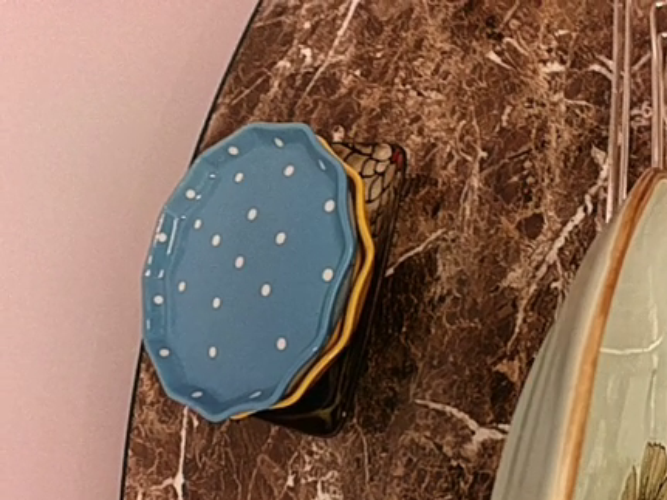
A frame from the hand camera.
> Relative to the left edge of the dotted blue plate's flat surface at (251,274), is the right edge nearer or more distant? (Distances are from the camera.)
nearer
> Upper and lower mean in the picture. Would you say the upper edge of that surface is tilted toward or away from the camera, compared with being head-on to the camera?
away from the camera
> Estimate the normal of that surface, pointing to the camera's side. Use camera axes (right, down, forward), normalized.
(-0.57, -0.25, -0.78)
